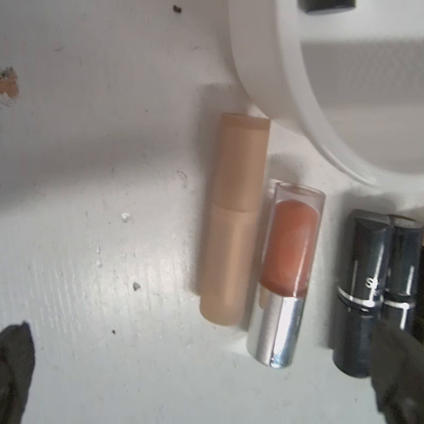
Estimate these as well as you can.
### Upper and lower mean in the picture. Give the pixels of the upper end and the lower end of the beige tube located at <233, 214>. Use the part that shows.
<246, 115> and <218, 324>

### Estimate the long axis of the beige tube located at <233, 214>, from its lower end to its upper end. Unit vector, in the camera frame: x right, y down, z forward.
[0.14, -0.93, -0.34]

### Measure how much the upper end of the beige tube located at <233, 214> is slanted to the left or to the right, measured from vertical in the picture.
Right by 8 deg

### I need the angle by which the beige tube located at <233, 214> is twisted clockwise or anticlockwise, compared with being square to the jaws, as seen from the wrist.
Clockwise by 7 deg

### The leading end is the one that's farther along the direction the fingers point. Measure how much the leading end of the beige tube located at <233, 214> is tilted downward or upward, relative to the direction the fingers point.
Up by 72 deg

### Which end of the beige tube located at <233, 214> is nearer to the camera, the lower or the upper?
Upper

